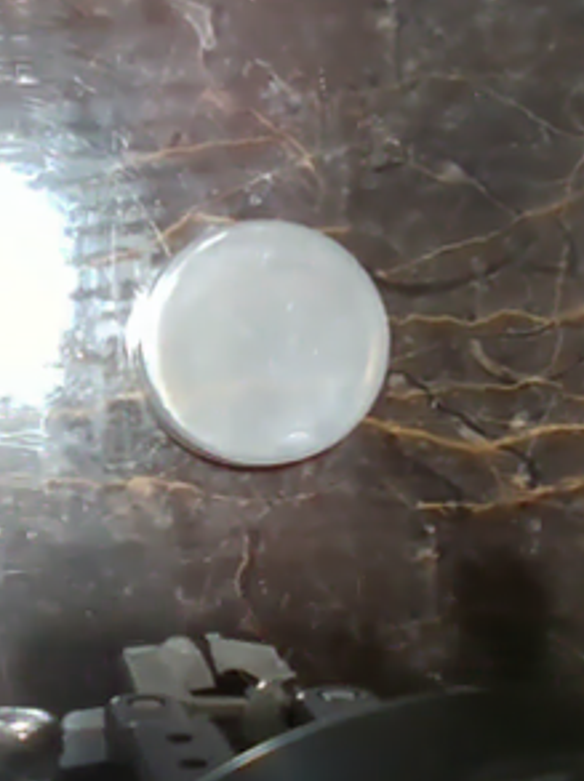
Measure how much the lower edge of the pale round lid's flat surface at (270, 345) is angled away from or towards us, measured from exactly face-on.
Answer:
3° towards.
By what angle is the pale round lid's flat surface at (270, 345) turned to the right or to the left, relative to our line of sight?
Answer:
10° right.
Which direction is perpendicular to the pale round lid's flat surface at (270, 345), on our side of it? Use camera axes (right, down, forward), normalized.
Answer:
x=0.19, y=-0.02, z=-0.98
